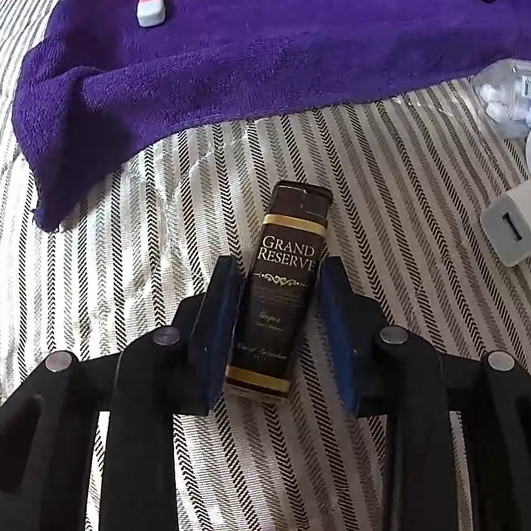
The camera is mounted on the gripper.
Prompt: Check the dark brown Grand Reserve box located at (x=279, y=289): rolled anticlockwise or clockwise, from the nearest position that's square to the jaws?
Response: Clockwise.

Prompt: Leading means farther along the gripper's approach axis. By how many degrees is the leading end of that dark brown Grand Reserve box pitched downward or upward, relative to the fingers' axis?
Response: Up by 44°.

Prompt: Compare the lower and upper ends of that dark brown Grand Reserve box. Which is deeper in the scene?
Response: Upper.

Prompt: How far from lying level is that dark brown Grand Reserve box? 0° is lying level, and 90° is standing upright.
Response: 0°.

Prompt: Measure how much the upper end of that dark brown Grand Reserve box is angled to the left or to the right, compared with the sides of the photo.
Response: Right by 14°.

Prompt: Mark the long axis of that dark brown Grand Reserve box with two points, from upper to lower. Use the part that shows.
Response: (x=305, y=183) and (x=252, y=393)

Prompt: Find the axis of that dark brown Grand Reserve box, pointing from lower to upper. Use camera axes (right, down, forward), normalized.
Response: [0.25, -0.93, 0.26]

